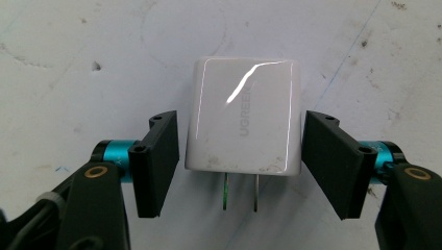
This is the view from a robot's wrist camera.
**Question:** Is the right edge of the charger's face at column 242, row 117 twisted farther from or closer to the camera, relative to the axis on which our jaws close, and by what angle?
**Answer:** Closer by 4 degrees.

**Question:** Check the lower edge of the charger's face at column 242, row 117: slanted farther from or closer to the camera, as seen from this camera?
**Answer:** Closer.

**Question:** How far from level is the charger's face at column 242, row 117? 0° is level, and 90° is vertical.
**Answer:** 2 degrees.

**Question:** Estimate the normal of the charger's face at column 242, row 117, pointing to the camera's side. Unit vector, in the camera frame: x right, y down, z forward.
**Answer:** [-0.06, -0.18, -0.98]

